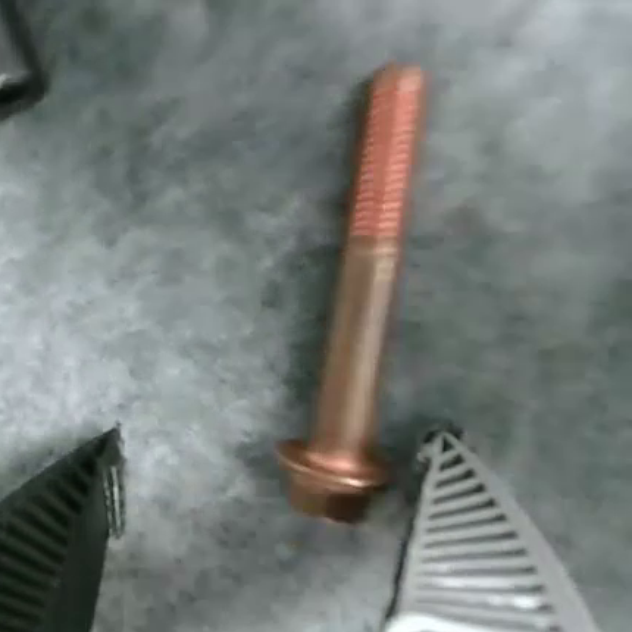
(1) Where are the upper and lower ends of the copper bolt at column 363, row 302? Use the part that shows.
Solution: column 401, row 66 and column 328, row 519
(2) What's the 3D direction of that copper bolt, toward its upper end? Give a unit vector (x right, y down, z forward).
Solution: x=0.14, y=-0.99, z=-0.03
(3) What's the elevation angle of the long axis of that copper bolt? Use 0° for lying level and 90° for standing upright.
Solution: 4 degrees
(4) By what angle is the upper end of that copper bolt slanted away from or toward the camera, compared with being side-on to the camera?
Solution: 0 degrees
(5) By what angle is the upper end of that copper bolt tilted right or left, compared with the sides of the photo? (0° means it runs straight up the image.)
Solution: 9 degrees right
